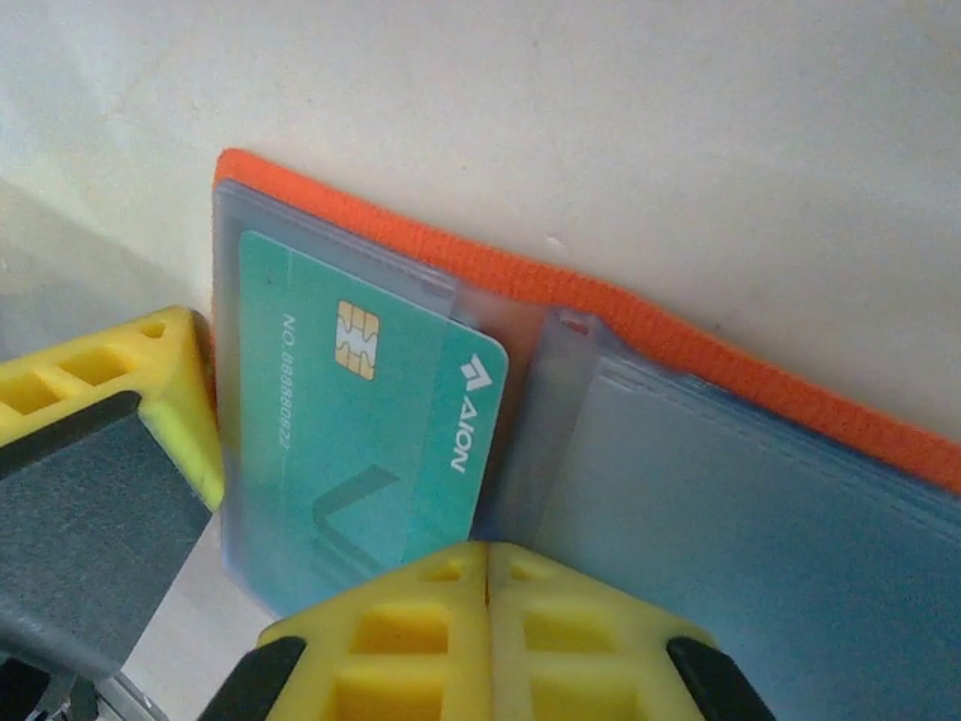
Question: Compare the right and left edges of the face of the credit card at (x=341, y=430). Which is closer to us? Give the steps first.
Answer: Normal (right, down, forward): [-0.51, 0.29, -0.81]
Result: Right.

